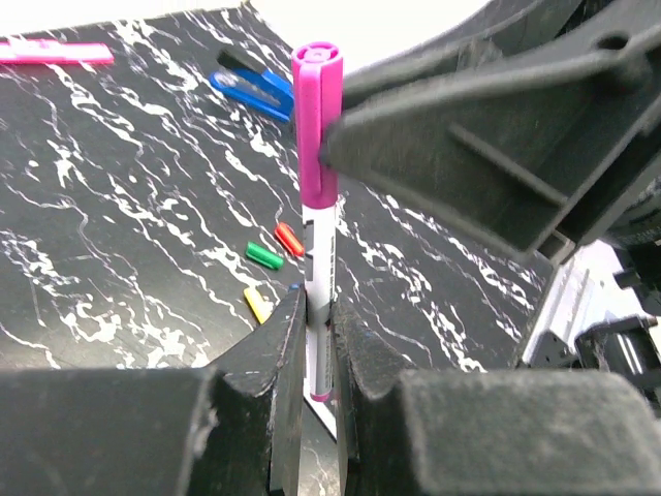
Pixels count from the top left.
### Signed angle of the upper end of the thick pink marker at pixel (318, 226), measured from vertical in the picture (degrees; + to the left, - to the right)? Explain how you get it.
Ends: upper (313, 42); lower (322, 401)
Result: 1

